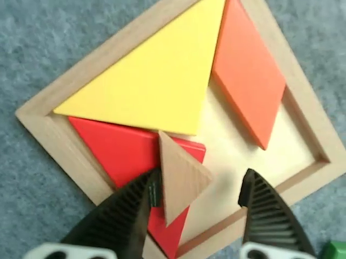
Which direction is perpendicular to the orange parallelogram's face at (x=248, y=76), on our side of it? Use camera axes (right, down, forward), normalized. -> [0.06, 0.21, -0.98]
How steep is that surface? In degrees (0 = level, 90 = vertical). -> 2 degrees
